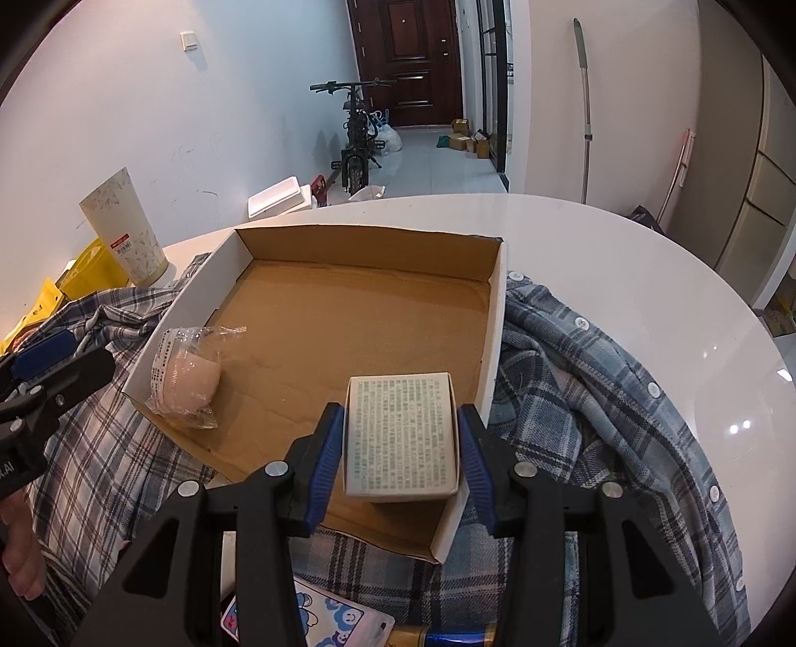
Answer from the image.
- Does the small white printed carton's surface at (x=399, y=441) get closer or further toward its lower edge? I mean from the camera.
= closer
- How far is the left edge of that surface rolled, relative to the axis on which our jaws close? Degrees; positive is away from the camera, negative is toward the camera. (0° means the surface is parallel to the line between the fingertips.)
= 5
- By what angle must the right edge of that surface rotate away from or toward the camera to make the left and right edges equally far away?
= turn it 4° away from the camera
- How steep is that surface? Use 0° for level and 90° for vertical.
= 5°
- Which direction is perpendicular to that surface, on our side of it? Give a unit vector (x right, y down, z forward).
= [-0.07, -0.54, -0.84]
